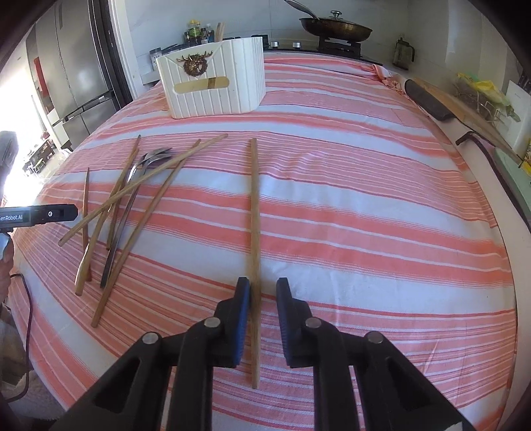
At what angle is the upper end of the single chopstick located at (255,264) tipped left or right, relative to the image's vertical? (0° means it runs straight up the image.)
0°

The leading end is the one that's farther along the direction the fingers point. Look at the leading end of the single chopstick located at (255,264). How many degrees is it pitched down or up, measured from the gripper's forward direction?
39° up

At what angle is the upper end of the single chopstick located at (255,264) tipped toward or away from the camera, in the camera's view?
40° away

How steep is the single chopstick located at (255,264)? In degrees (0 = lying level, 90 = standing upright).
2°

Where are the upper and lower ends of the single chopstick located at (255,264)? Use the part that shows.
(255,138) and (257,388)

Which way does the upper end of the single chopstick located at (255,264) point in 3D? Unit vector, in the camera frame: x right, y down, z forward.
x=-0.03, y=-0.77, z=0.64

